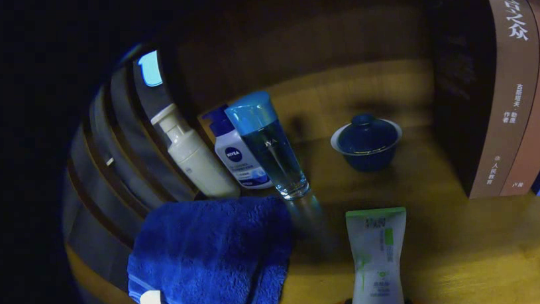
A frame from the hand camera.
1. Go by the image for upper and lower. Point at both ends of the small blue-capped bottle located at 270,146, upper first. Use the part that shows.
245,95 and 299,197
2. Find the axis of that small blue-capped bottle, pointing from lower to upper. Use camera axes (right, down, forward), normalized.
x=-0.41, y=-0.78, z=-0.47
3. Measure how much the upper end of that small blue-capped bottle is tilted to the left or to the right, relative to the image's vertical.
left by 28°
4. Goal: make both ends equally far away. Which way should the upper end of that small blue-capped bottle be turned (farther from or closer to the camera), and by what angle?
turn it farther from the camera by 30°
